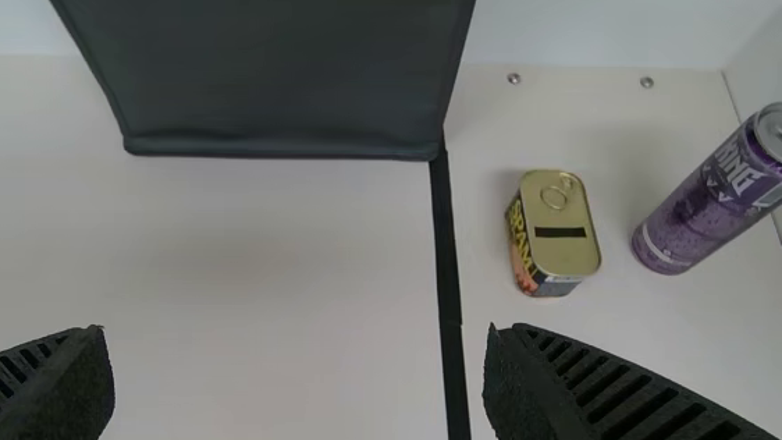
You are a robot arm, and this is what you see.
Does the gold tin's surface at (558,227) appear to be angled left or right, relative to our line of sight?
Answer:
right
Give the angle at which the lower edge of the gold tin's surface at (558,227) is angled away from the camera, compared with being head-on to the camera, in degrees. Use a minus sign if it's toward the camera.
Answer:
-32
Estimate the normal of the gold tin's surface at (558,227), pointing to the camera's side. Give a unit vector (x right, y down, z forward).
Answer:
x=0.11, y=-0.51, z=-0.85
